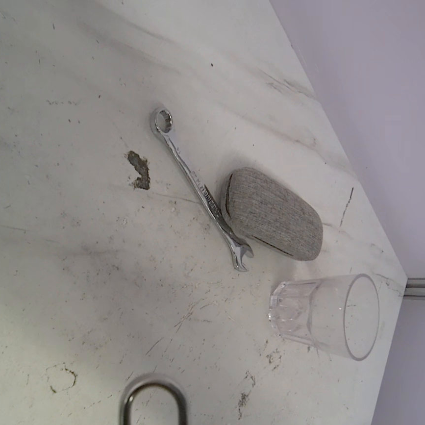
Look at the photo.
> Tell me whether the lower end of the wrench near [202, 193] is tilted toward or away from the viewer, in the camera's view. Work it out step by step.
Ends: lower [250, 268]; upper [151, 112]
Axis, upper to lower (right, down, forward): (0.53, 0.75, 0.40)
Result: away
